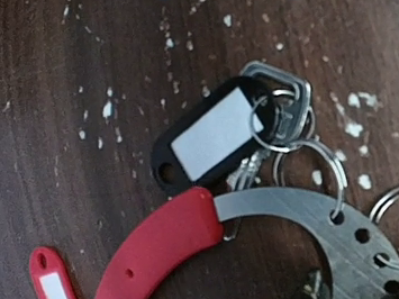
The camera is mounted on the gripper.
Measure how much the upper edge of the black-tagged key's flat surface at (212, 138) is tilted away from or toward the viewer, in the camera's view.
1 deg away from the viewer
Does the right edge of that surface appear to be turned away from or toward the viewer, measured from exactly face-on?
Toward the viewer
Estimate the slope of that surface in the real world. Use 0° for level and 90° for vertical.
1 deg
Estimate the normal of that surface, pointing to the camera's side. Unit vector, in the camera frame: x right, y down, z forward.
(-0.48, 0.01, -0.88)
